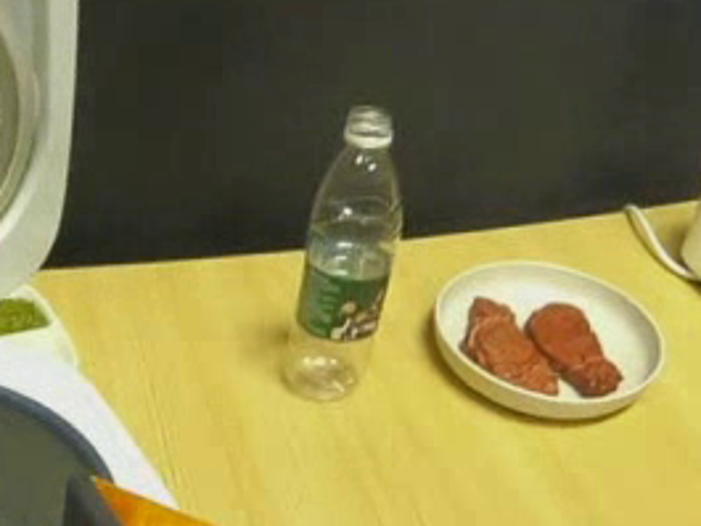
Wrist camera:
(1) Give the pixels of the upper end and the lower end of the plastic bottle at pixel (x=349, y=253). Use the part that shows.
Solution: (x=370, y=106) and (x=314, y=399)
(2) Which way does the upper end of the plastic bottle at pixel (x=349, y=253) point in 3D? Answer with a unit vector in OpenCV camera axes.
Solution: x=0.15, y=-0.90, z=-0.41
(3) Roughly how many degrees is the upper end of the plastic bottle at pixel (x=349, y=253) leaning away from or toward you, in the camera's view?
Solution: Toward by 24 degrees
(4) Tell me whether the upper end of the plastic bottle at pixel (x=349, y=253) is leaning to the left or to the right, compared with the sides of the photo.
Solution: Right
